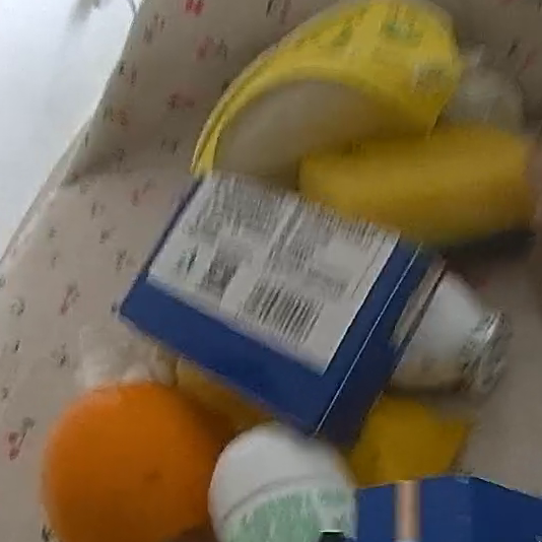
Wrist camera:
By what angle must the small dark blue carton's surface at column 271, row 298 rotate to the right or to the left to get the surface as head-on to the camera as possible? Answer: Turn it right by 33 degrees.
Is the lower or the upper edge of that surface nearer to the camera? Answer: Lower.
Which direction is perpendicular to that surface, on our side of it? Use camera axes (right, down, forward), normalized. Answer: [-0.50, -0.43, -0.75]
